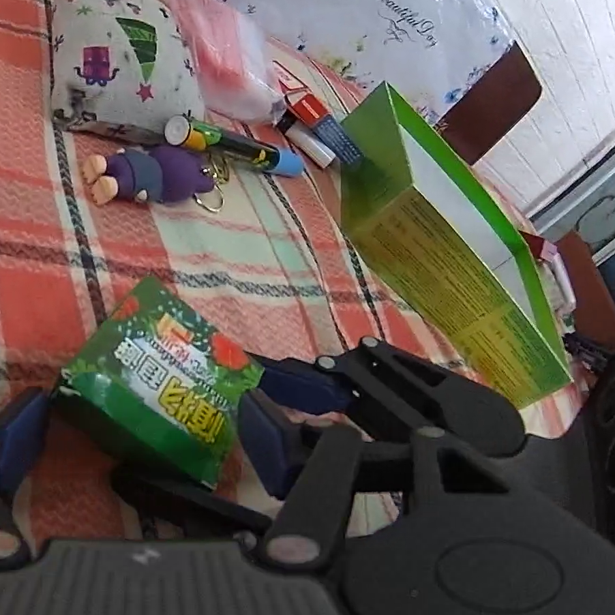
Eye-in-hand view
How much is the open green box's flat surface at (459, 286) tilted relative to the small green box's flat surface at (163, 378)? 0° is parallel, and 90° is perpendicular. 90°.
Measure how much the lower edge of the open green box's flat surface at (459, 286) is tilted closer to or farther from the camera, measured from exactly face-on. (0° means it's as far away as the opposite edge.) 42° farther.
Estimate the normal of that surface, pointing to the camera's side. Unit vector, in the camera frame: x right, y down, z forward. x=-0.08, y=0.69, z=-0.72
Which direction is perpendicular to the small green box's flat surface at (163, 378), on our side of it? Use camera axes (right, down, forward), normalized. x=0.63, y=-0.53, z=-0.57
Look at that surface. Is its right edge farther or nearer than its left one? Farther.
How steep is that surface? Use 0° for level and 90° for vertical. 7°.
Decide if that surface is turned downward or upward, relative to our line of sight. Up.
